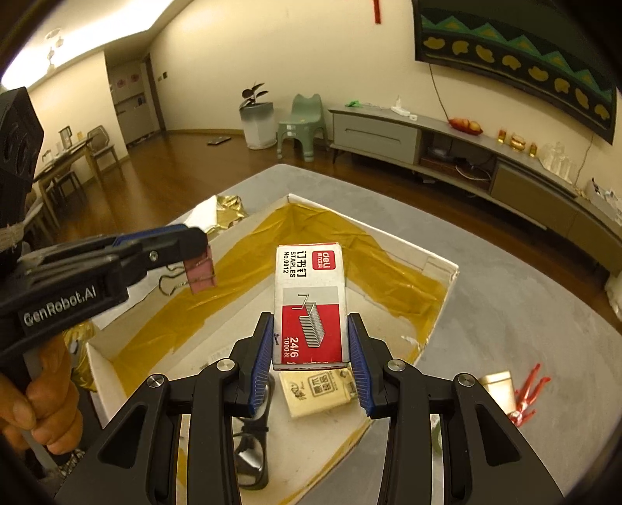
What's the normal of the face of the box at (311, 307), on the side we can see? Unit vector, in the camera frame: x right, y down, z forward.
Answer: (-0.04, -0.55, -0.83)
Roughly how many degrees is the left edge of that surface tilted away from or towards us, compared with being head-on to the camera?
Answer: Away by 3 deg
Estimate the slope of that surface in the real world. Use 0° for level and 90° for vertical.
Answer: 14 deg
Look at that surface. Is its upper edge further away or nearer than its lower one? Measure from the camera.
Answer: Further away
